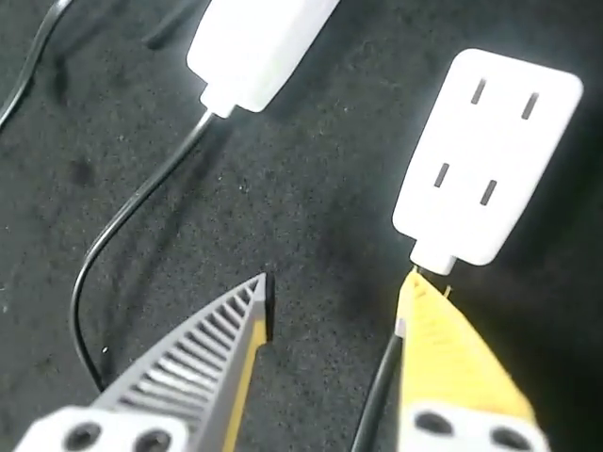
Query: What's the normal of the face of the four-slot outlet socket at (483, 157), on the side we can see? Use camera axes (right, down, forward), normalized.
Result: (-0.38, 0.09, -0.92)
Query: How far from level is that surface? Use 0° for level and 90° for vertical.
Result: 4°.
